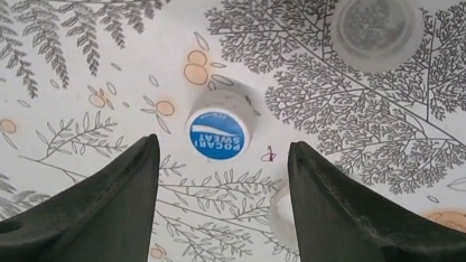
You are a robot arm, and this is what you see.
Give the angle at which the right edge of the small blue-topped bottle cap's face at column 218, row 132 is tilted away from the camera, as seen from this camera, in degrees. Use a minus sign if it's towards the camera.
-13
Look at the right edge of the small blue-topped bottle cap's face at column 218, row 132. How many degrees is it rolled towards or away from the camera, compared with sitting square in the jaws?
towards by 10 degrees
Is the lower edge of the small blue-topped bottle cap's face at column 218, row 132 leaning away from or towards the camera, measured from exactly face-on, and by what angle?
away by 31 degrees
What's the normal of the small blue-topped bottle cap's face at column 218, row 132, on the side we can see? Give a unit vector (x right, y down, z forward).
[-0.17, 0.51, -0.84]
